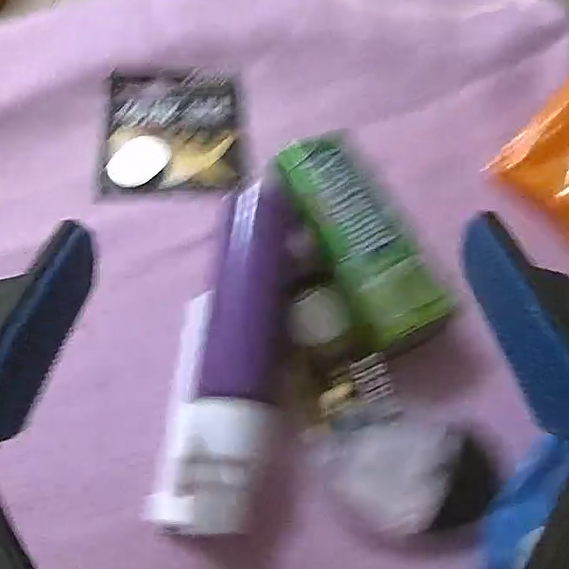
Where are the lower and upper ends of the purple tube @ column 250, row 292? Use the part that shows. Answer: column 229, row 404 and column 270, row 179
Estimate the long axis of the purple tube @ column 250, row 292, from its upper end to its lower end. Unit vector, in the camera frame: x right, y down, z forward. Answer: x=-0.11, y=0.86, z=-0.49
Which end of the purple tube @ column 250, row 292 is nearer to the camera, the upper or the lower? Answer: the lower end
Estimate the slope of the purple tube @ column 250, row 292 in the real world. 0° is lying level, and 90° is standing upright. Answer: 3°
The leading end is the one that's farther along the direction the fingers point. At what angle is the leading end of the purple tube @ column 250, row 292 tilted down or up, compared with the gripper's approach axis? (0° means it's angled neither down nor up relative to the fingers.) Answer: up by 24°
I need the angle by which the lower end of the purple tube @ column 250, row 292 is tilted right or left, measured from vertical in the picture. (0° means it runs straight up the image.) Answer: left by 10°
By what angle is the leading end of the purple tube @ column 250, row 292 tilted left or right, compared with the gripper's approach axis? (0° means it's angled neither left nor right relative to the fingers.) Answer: right by 8°
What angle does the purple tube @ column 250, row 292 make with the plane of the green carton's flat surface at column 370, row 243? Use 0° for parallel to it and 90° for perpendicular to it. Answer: 2°
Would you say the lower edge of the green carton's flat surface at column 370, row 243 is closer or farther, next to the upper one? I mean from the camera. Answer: closer
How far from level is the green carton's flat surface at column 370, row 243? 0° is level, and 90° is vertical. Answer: 4°
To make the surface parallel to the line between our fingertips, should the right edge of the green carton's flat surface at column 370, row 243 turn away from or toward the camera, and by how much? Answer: turn it away from the camera by 2°
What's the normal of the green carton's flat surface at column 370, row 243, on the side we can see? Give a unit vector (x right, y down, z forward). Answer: x=-0.02, y=-0.47, z=-0.88
